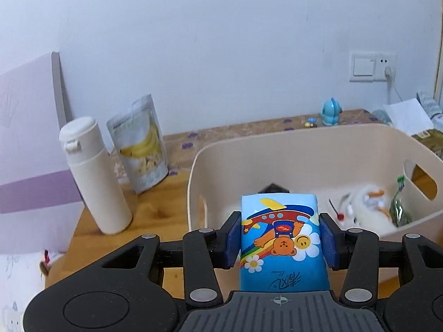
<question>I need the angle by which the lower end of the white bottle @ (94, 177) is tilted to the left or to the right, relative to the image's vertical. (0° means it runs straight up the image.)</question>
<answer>to the right by 22 degrees</answer>
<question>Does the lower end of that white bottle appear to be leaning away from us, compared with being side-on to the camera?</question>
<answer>yes</answer>
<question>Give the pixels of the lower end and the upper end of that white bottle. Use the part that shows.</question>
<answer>(120, 232) and (74, 119)</answer>
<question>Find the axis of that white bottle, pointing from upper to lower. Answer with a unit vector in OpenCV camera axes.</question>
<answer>x=0.12, y=0.84, z=0.53</answer>
